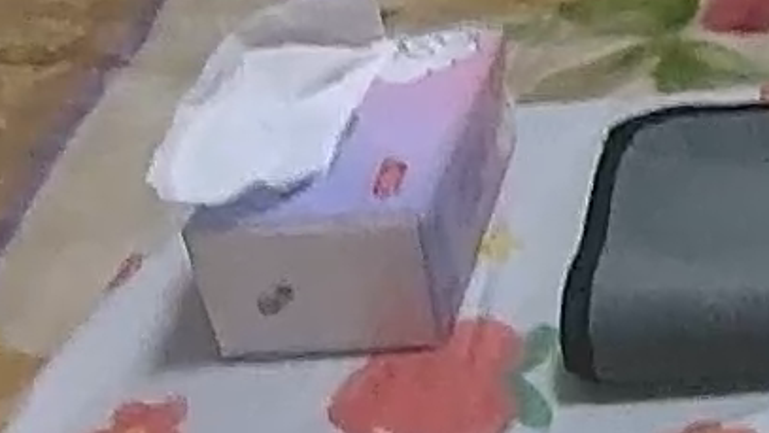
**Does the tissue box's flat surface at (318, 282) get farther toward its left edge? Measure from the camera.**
yes

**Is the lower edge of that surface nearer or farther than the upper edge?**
farther

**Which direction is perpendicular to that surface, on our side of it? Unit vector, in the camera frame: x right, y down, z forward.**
x=-0.25, y=0.48, z=-0.84

